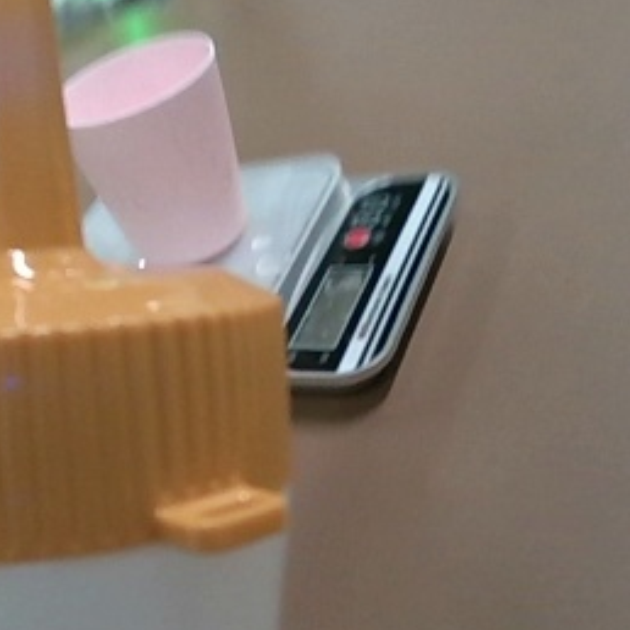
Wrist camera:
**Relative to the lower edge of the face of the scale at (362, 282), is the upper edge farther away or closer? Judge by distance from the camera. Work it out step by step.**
Normal (right, down, forward): x=-0.24, y=-0.78, z=-0.58
Result: Farther away

